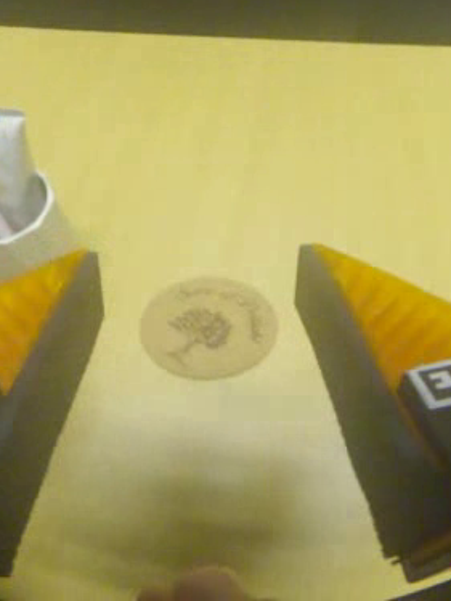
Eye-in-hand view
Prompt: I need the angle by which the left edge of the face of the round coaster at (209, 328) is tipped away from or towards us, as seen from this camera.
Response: away by 4°

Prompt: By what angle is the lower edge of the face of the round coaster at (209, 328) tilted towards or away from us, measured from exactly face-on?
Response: towards by 20°

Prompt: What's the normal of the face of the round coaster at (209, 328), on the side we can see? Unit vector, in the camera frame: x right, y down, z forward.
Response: (-0.04, -0.39, -0.92)

